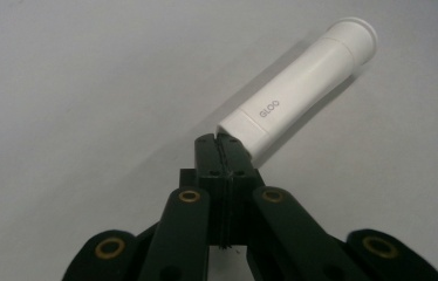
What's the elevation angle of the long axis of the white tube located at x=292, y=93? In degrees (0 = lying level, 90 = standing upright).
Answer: 6 degrees.
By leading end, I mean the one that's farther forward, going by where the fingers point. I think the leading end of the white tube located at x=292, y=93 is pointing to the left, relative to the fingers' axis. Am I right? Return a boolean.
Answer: False
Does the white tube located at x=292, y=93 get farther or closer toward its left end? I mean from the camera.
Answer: Closer.
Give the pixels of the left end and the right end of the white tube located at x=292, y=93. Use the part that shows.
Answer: x=231, y=146 and x=369, y=25
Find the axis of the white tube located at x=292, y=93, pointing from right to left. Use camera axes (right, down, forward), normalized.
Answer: [-0.73, 0.63, -0.26]
